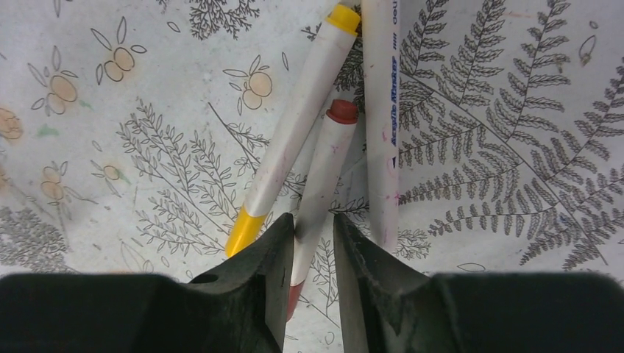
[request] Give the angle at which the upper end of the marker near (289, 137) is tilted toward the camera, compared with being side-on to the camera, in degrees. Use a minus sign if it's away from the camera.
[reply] 23
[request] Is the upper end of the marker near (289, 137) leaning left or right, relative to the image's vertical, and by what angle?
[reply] right by 25°
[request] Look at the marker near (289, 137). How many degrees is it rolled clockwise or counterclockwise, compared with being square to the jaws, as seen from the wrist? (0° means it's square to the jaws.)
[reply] clockwise by 28°
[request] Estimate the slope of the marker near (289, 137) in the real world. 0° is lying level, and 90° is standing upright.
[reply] 2°
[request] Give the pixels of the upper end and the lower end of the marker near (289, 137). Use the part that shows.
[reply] (348, 8) and (233, 258)
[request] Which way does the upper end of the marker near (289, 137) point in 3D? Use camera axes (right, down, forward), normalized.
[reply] (0.43, -0.81, -0.40)
